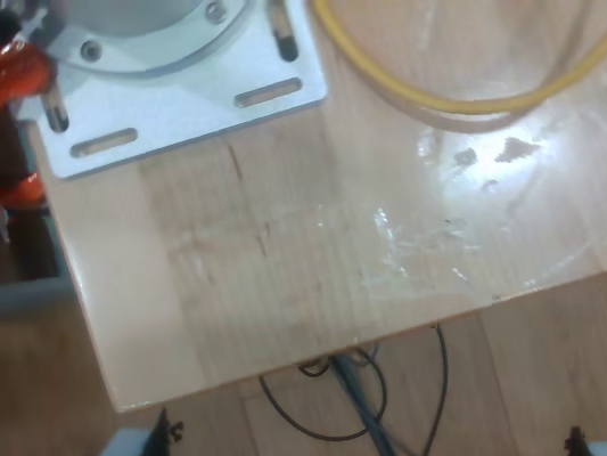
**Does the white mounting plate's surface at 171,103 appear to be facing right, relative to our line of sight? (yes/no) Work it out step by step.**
Normal (right, down, forward): x=-0.09, y=-0.02, z=-1.00
Result: no

